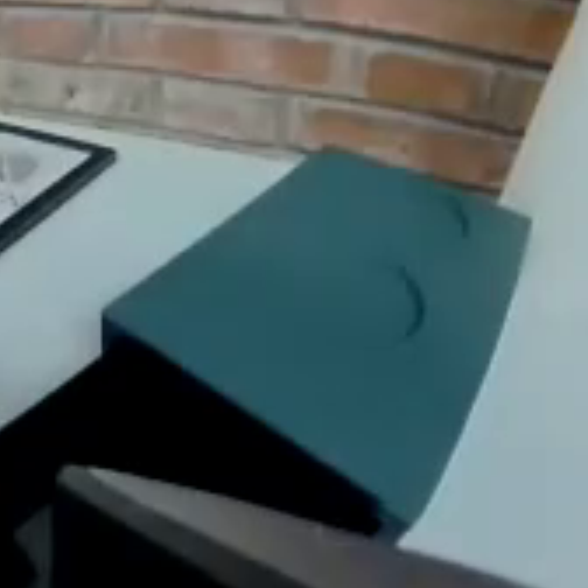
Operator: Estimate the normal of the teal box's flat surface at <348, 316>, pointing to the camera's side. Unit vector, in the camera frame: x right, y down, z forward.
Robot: [0.21, -0.75, -0.63]
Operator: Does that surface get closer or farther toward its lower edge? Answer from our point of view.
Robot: closer
